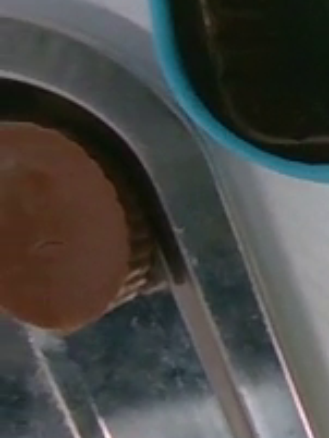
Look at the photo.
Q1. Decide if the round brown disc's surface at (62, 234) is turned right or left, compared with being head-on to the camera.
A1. left

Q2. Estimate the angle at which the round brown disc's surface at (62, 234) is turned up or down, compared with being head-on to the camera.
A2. down by 7 degrees

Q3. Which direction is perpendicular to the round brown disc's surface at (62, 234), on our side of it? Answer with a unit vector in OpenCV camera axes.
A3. (-0.34, 0.10, -0.94)

